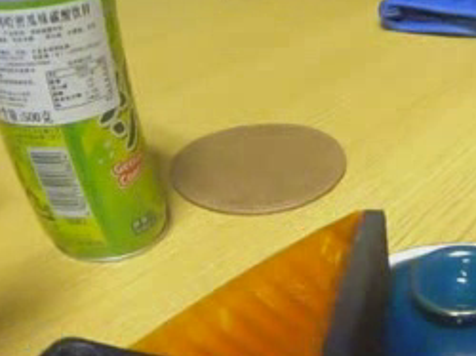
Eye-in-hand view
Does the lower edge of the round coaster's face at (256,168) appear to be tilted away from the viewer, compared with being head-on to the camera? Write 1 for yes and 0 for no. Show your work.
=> Normal (right, down, forward): x=-0.08, y=-0.83, z=-0.55
Result: 0
